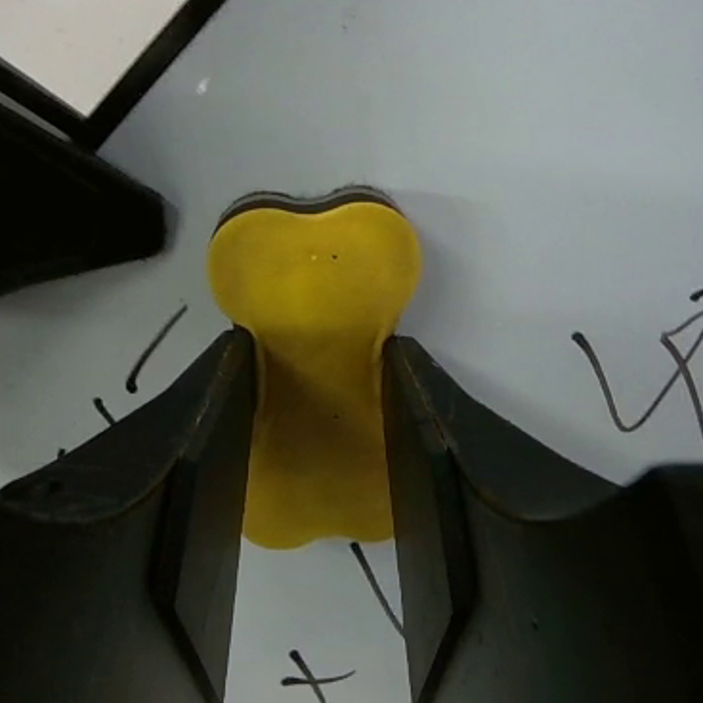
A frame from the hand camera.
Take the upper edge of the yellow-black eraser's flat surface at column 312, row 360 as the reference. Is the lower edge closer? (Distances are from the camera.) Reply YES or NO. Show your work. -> Normal (right, down, forward): (0.09, 0.38, -0.92)
Result: NO
